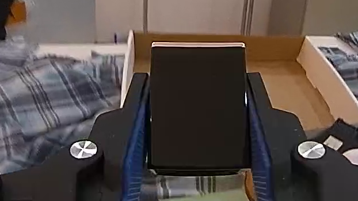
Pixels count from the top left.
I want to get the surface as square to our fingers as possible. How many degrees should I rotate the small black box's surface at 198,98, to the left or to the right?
0 deg
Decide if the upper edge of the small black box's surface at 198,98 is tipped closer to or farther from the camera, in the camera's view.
farther
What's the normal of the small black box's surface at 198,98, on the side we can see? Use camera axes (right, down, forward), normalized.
[-0.04, -0.20, -0.98]
